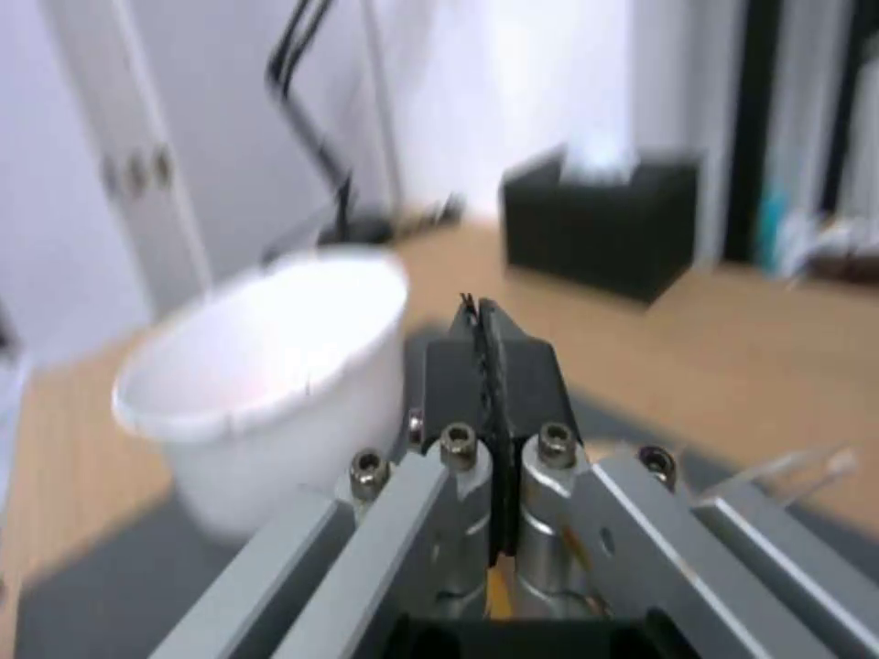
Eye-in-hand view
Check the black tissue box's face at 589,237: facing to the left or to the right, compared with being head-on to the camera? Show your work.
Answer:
Normal (right, down, forward): (-0.76, 0.35, -0.55)
Result: Left.
